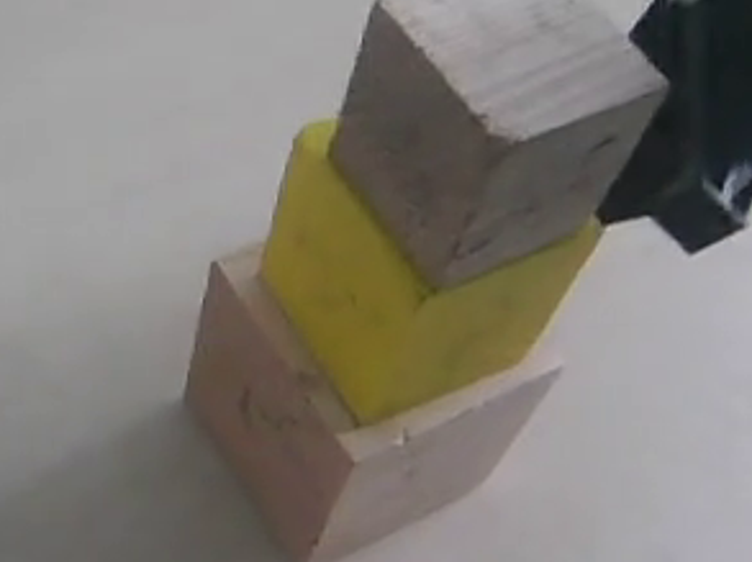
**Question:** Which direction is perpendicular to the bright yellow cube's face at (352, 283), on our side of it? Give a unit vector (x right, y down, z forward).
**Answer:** (-0.81, 0.30, -0.51)

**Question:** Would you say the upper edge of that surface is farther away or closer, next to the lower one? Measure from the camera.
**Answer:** Closer.

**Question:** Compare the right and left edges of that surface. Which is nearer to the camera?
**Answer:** Right.

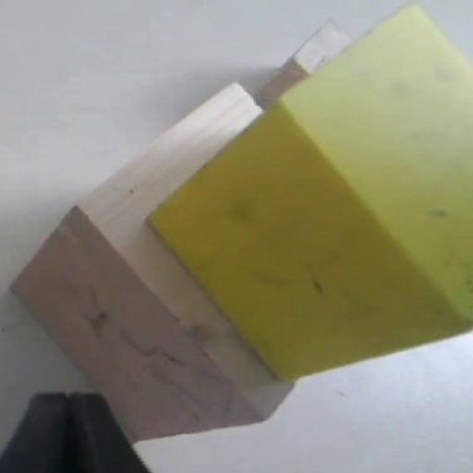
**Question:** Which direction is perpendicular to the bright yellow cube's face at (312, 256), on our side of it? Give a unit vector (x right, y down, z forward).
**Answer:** (-0.56, 0.53, -0.64)

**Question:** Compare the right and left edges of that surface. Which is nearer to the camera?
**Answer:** Right.

